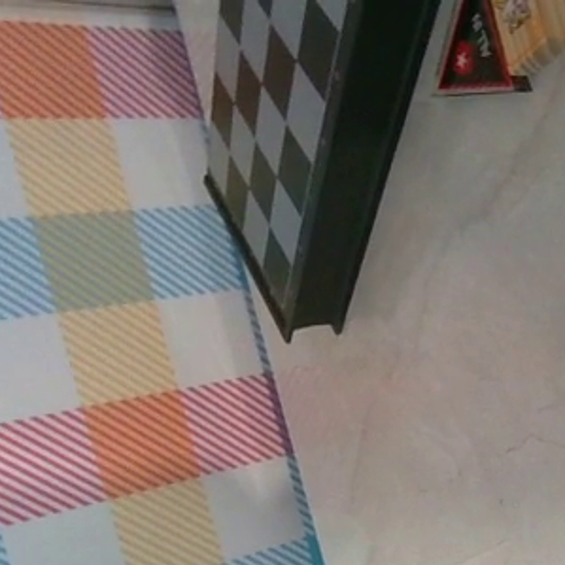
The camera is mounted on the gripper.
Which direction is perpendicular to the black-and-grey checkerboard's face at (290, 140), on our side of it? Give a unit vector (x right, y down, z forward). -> x=-0.92, y=0.13, z=-0.36
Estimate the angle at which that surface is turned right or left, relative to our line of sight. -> 67° left
